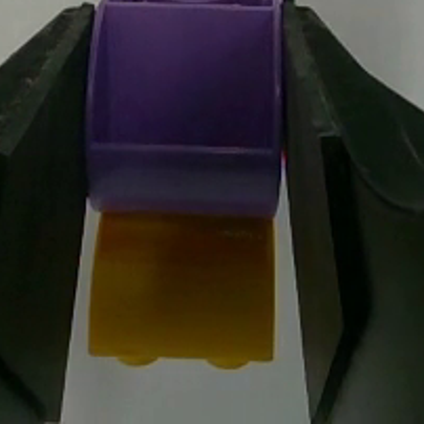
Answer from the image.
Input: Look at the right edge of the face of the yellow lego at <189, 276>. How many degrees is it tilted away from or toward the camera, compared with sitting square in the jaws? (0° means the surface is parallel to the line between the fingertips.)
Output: Away by 2 deg
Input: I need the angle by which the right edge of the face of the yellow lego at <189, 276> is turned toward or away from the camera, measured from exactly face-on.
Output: 0 deg
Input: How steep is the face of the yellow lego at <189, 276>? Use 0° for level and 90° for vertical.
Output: 13 deg
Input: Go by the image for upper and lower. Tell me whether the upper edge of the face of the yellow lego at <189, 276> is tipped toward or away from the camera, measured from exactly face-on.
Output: Toward
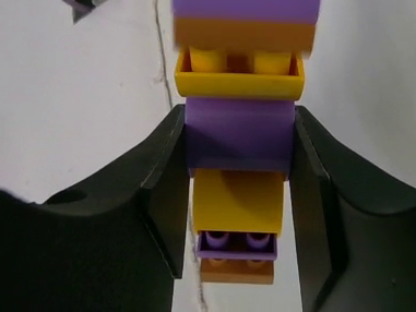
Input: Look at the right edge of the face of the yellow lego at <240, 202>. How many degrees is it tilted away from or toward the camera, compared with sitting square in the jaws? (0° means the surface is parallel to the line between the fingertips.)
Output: Away by 1 deg
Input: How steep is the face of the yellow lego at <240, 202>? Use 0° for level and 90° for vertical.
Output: 50 deg
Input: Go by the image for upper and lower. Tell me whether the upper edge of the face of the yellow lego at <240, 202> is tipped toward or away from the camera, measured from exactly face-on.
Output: Toward
